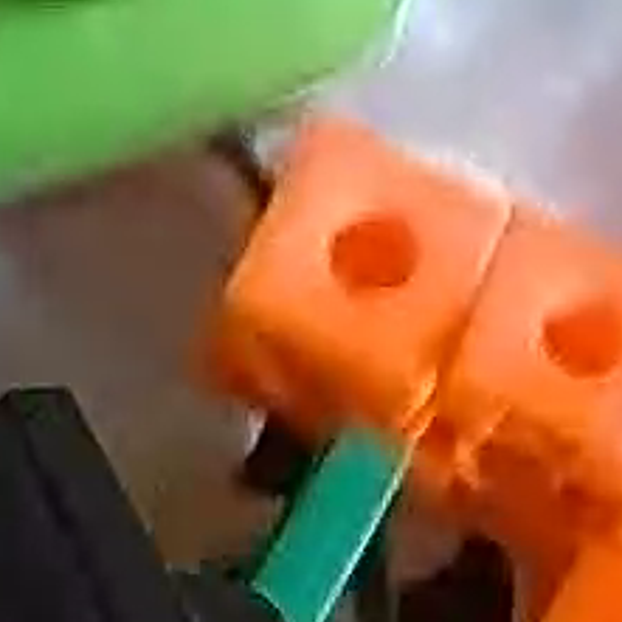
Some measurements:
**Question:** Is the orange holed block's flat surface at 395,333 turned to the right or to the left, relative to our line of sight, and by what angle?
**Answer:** 12° to the right

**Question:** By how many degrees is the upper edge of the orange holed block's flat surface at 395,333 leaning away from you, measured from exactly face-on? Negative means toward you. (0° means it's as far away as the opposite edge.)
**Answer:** 21

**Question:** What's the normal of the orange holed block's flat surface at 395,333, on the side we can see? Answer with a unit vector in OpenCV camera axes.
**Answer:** [0.15, -0.36, -0.92]

